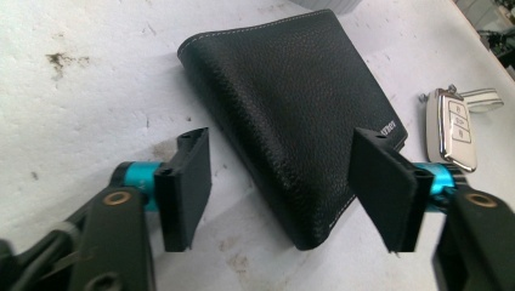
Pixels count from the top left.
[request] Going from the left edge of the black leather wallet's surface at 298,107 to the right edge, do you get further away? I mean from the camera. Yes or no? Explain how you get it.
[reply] Normal (right, down, forward): x=0.48, y=-0.34, z=-0.81
Result: Yes
